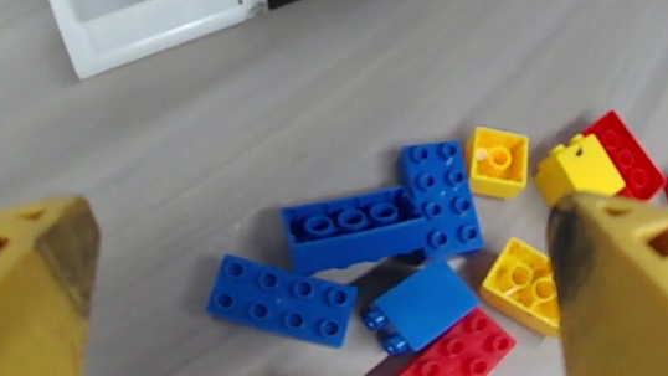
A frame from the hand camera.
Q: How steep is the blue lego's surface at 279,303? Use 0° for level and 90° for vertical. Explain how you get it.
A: Normal (right, down, forward): (0.11, -0.38, -0.92)
Up: (0.11, -0.36, -0.93)
Result: 1 degree
